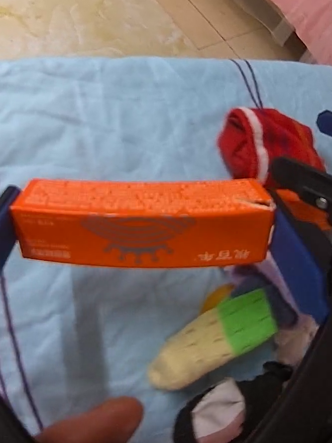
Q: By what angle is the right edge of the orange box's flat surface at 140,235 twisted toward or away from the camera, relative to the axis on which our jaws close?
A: Toward by 3°
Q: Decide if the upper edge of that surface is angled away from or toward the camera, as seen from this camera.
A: Toward
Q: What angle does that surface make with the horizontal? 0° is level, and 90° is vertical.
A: 45°
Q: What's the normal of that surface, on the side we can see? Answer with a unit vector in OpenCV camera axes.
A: [0.04, 0.53, -0.85]
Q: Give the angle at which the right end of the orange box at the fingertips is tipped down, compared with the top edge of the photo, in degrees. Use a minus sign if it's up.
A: 0
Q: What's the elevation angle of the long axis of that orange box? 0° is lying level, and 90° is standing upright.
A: 17°
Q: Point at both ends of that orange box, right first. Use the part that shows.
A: 274,218 and 9,219
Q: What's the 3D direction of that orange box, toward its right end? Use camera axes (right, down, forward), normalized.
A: [1.00, -0.02, 0.06]
